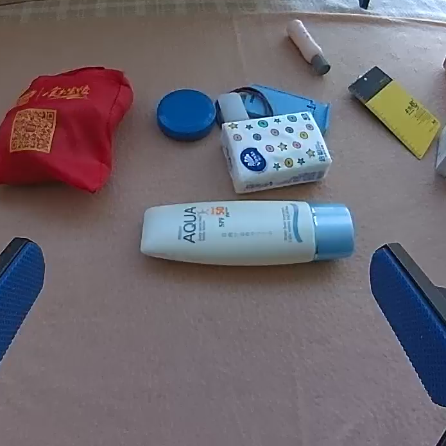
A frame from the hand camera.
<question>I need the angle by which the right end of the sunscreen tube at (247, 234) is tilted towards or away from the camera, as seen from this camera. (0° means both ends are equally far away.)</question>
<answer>away from the camera by 5°</answer>
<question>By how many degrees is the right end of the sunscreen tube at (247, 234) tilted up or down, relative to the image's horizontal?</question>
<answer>up by 1°</answer>
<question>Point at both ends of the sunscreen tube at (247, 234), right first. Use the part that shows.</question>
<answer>(353, 229) and (141, 232)</answer>
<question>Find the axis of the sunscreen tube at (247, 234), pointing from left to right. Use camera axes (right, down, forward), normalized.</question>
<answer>(1.00, 0.00, 0.02)</answer>
